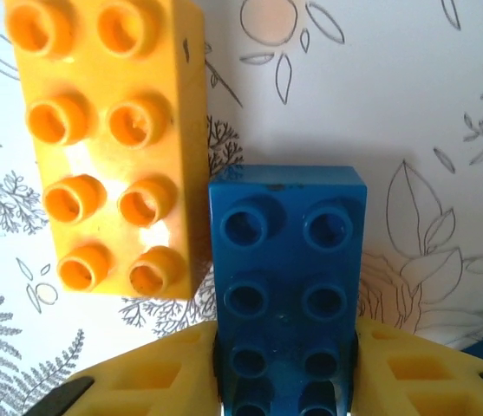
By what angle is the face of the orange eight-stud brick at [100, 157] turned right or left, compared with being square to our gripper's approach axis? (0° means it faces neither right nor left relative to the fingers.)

5 degrees left

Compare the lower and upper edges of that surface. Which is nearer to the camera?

the upper edge

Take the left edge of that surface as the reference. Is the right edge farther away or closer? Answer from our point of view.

closer

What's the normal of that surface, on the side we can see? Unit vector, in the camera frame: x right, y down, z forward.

x=-0.19, y=0.31, z=-0.93

